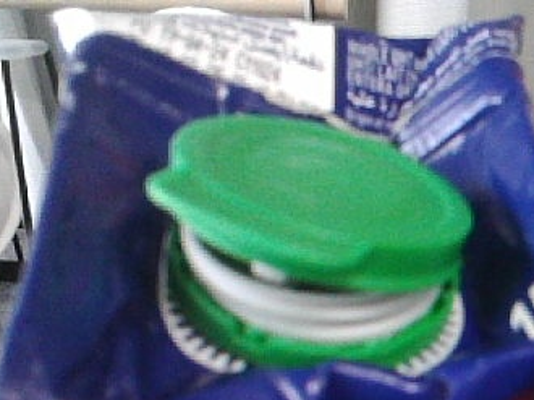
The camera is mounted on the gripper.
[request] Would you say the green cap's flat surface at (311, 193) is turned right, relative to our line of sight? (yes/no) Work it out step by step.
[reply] Normal (right, down, forward): x=0.07, y=-0.87, z=-0.48
Result: Yes
